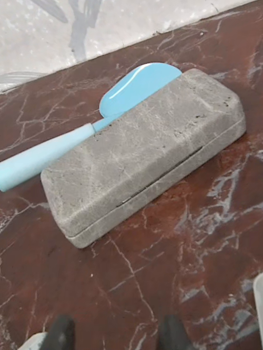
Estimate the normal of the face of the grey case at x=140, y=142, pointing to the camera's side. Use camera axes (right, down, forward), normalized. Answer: x=-0.36, y=-0.61, z=-0.70
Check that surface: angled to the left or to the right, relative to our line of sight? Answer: left
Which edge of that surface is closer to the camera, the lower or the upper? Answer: lower
